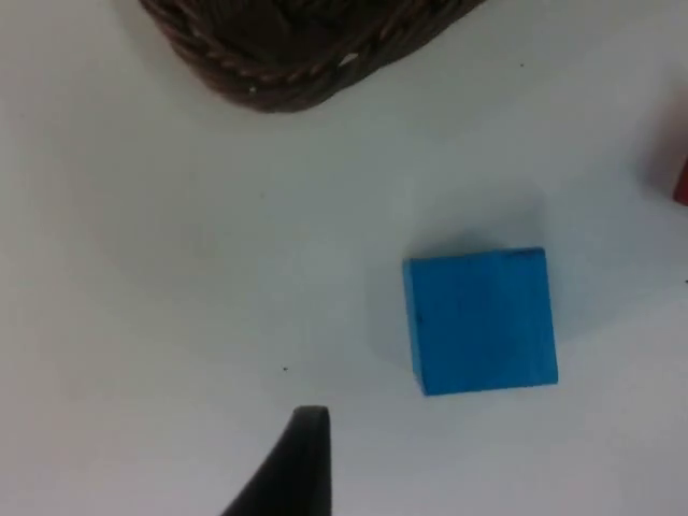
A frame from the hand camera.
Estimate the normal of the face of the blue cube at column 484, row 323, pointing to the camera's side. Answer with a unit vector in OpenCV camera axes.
[-0.06, -0.02, -1.00]

